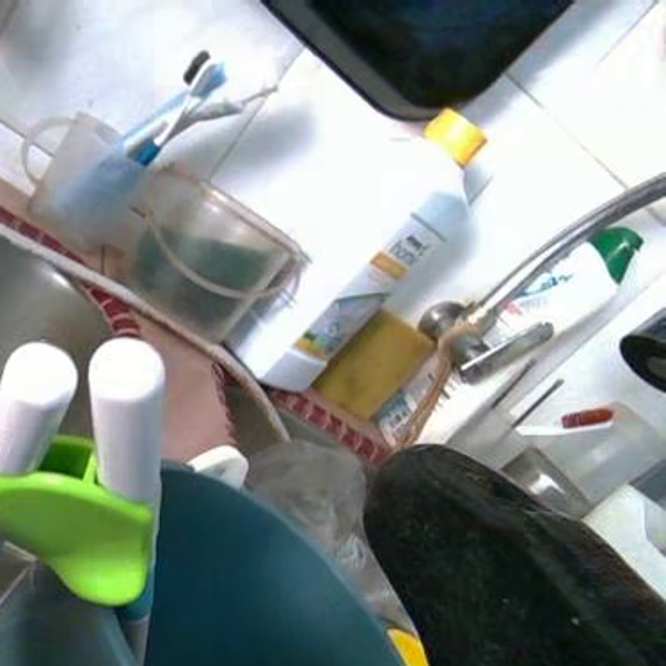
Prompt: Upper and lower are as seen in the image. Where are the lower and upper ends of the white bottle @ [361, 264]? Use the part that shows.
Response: [259, 379] and [480, 130]

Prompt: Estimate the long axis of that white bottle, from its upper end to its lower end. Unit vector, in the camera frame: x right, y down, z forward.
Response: x=-0.65, y=0.75, z=0.13

